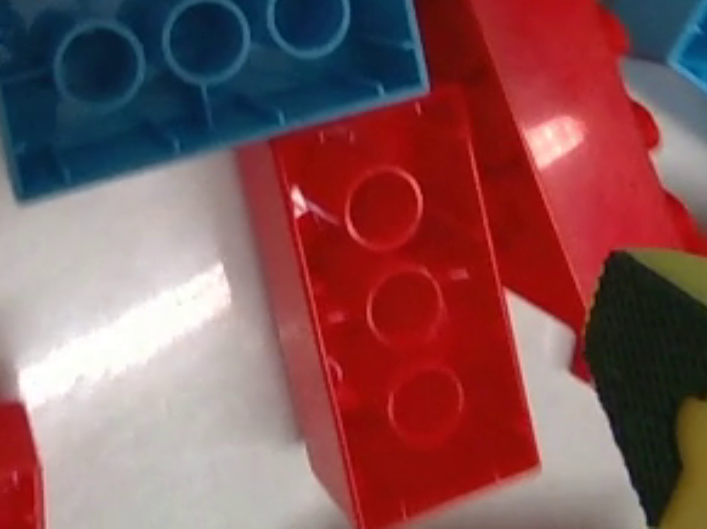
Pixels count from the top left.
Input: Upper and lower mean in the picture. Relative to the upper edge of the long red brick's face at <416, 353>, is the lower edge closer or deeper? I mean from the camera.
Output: Deeper.
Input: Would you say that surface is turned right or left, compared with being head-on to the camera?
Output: Right.
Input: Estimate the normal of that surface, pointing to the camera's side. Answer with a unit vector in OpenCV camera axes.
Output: (0.39, 0.31, -0.87)
